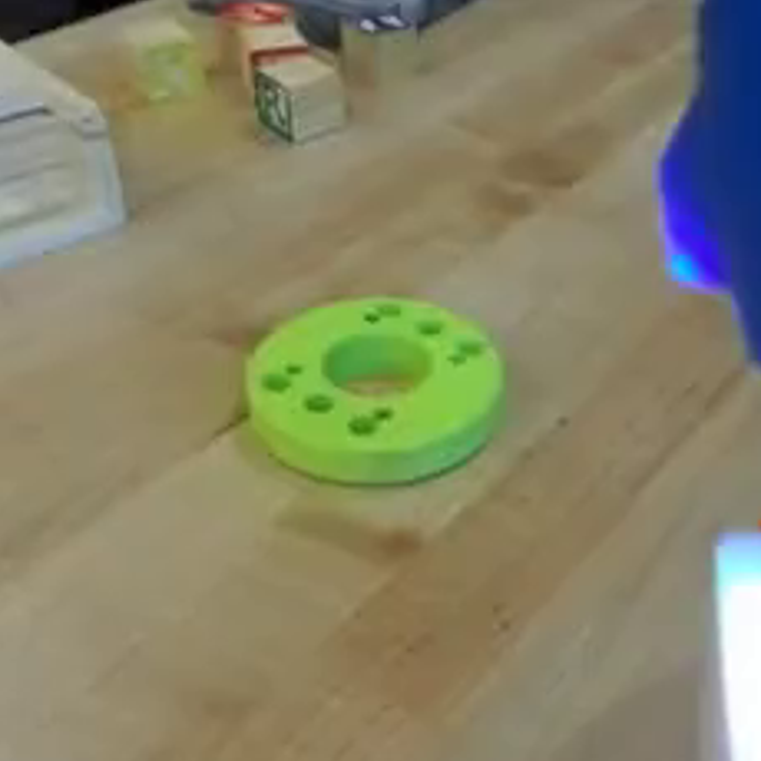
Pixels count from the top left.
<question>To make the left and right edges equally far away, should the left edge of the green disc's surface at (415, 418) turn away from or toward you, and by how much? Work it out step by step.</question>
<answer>Normal (right, down, forward): (-0.03, -0.78, -0.62)
Result: Turn it toward me by 2 deg.</answer>
